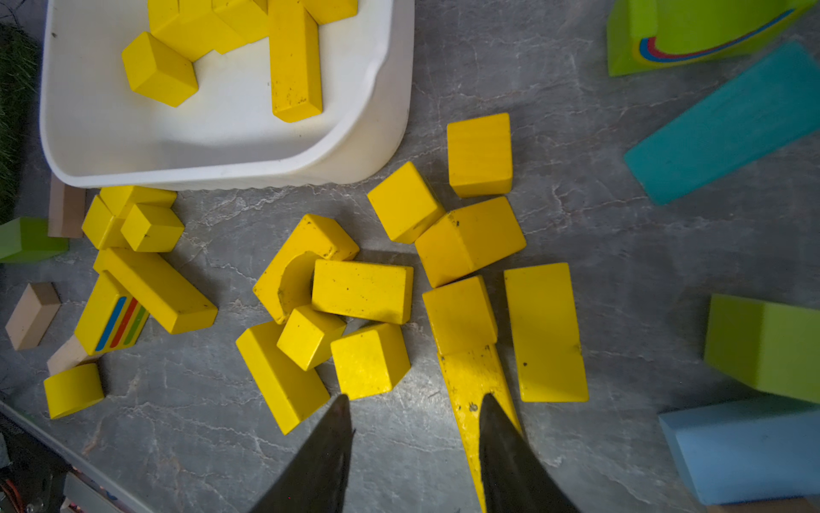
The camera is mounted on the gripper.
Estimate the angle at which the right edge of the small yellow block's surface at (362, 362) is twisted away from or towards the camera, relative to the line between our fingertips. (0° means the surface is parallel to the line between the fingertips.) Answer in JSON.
{"direction": "towards", "degrees": 16}
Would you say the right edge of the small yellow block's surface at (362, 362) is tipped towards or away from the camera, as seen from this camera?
towards
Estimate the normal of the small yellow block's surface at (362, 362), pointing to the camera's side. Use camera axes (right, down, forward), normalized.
(-0.29, -0.01, -0.96)
